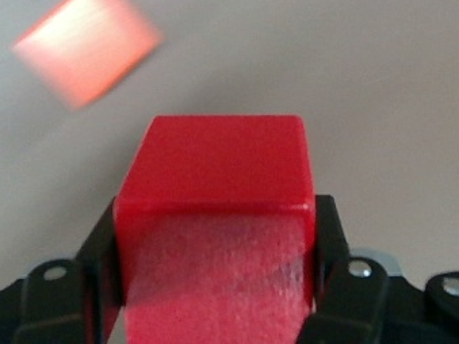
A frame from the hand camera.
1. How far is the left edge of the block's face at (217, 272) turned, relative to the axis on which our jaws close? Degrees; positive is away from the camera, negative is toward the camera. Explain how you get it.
Normal (right, down, forward): [-0.07, 0.46, -0.89]
Line between the fingertips: [1.00, -0.01, -0.05]
Result: 2
